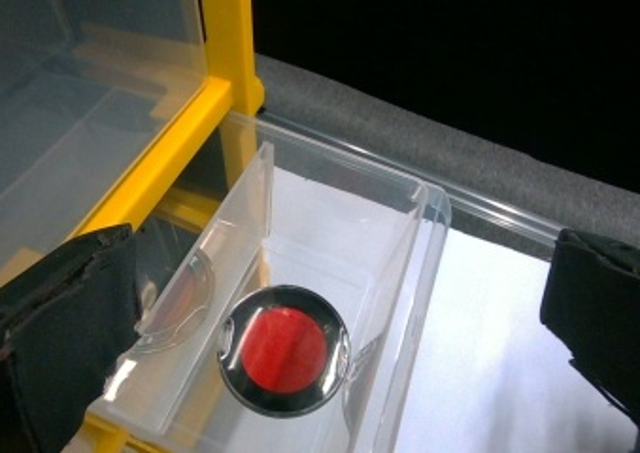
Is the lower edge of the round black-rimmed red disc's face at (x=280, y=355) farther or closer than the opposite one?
Closer.

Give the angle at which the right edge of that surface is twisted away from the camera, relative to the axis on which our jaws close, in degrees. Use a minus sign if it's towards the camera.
3

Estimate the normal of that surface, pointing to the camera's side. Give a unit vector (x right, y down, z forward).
x=0.08, y=-0.55, z=-0.83

